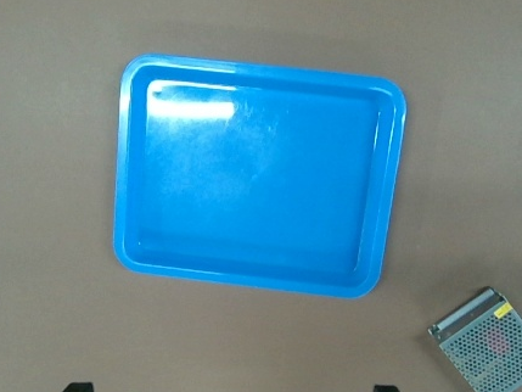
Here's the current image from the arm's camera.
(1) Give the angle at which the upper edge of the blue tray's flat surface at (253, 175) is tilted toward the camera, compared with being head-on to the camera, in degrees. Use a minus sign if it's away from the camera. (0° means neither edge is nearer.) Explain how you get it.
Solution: Normal (right, down, forward): [-0.04, 0.12, -0.99]
Result: 4
